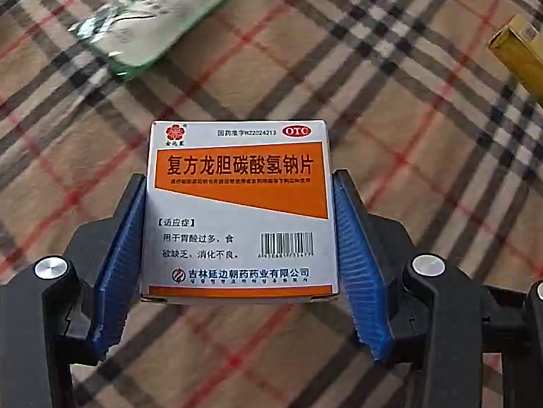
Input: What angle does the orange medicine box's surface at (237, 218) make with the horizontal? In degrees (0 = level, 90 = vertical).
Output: 2°.
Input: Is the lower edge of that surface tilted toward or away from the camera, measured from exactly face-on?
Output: Toward.
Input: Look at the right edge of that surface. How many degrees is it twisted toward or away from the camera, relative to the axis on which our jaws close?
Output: 1° toward.
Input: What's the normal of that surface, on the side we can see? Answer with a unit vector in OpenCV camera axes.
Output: [0.06, -0.24, -0.97]
